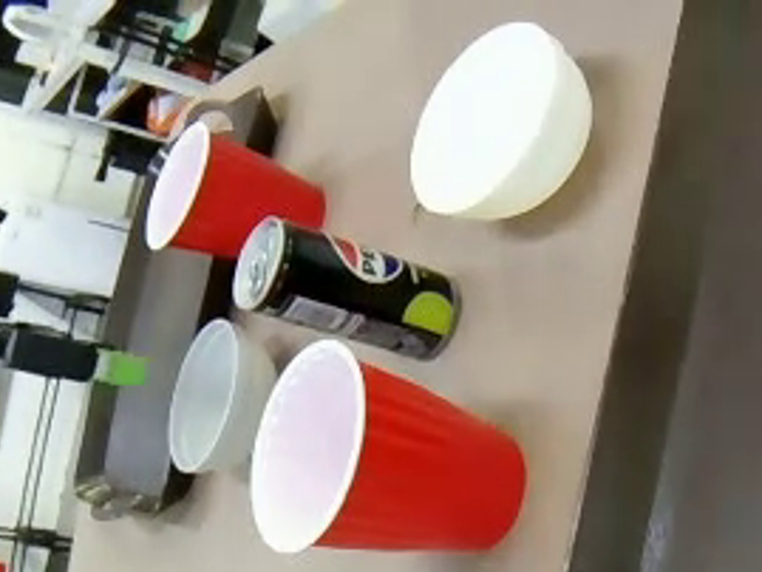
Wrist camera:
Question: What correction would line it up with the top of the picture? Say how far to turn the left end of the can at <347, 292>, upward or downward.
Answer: Turn it downward by 18°.

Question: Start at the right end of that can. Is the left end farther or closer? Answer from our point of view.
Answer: Closer.

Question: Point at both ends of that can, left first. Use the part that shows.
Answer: <240, 259> and <454, 327>

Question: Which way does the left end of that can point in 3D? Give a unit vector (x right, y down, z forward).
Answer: [-0.83, -0.29, -0.48]

